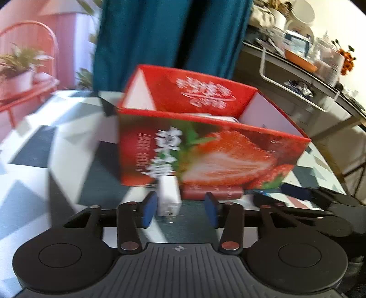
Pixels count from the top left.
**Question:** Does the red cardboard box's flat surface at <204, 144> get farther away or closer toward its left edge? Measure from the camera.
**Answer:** Closer

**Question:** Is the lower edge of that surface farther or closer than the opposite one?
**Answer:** Farther

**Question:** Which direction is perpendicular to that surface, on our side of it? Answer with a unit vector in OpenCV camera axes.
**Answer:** (0.12, 0.63, -0.77)

